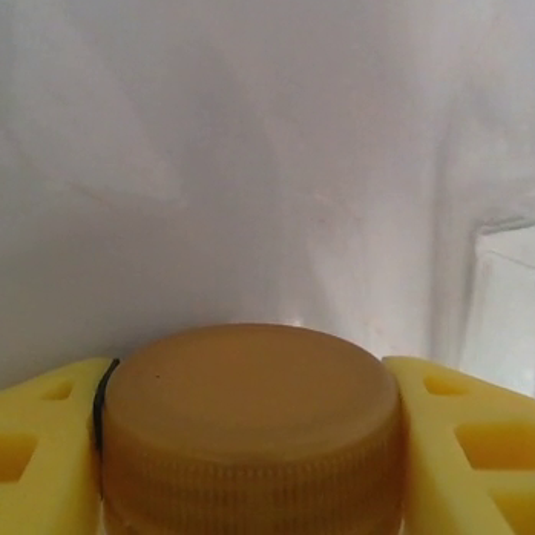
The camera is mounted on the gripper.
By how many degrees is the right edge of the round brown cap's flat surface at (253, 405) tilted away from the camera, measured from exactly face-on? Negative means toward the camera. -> 2
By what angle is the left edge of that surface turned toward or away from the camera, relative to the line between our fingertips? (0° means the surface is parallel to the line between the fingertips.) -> toward by 2°
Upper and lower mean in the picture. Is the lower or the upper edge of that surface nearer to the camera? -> lower
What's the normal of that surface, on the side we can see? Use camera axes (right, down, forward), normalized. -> (0.02, -0.93, -0.37)
